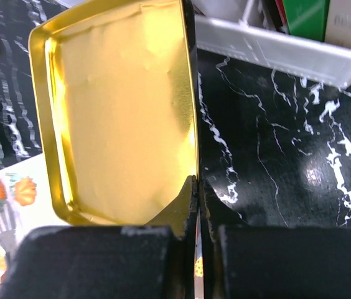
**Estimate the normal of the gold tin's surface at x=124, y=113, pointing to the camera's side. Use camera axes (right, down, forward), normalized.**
x=-0.58, y=0.14, z=-0.80

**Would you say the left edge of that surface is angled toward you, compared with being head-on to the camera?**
no

